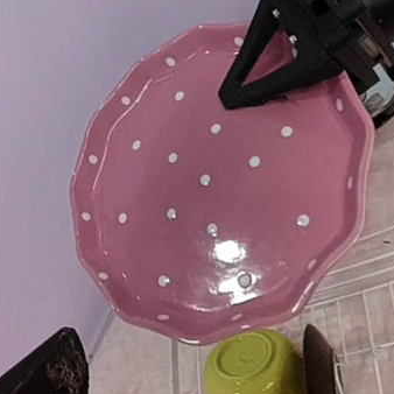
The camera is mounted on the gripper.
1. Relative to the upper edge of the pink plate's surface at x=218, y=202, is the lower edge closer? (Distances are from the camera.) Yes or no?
Yes
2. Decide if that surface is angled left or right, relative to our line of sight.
Left
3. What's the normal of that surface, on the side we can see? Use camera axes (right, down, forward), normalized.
(-0.47, -0.23, -0.85)
